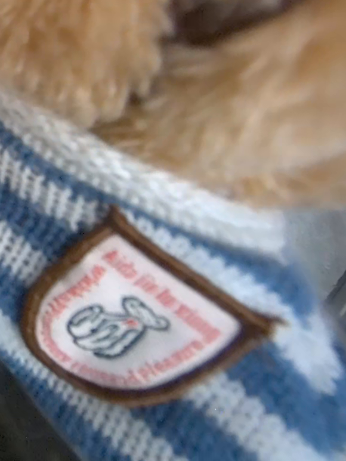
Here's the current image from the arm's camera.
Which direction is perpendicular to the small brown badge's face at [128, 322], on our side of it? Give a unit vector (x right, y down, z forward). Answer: (0.35, 0.33, -0.88)
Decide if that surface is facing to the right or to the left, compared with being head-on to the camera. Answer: to the right
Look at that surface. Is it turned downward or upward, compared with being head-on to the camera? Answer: downward
